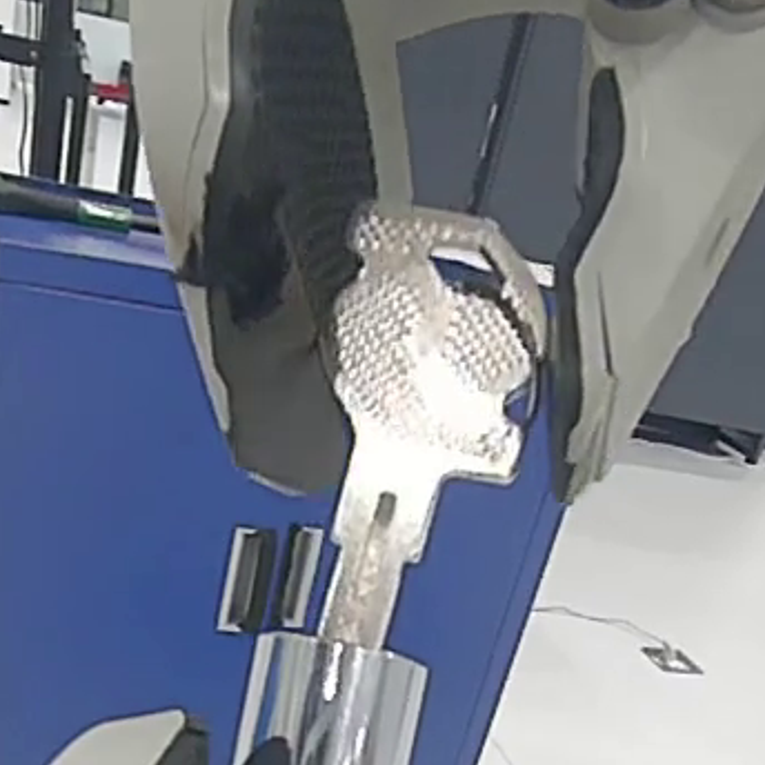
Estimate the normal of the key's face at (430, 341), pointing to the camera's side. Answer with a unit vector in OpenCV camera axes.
[-0.07, -0.30, -0.95]

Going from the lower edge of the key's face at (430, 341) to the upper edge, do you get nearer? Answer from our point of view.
No

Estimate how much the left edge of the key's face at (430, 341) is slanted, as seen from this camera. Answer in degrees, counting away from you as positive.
2

